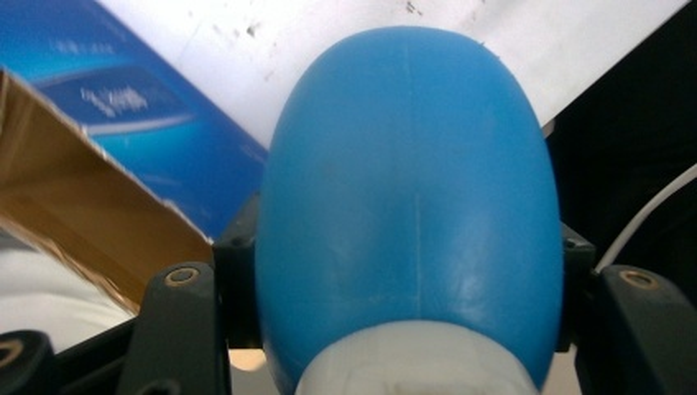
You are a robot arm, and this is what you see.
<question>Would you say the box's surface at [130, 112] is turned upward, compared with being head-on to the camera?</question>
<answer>yes</answer>
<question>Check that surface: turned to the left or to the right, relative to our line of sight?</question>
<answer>right</answer>
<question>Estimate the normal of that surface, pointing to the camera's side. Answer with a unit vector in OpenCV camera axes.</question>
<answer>(0.68, -0.65, -0.34)</answer>
